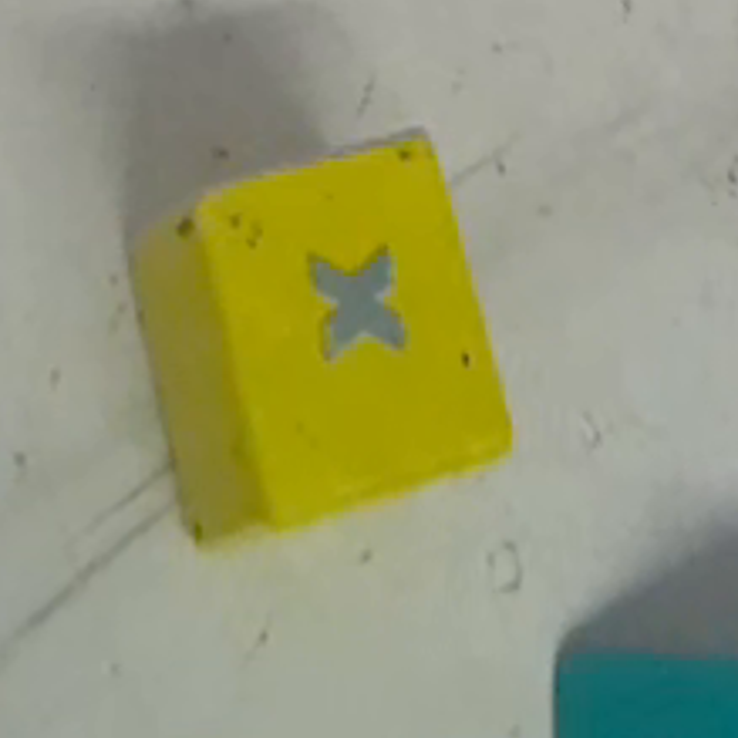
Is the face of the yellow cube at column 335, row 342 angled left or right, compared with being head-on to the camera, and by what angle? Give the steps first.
Normal (right, down, forward): x=0.31, y=-0.13, z=-0.94
Result: 17 degrees right
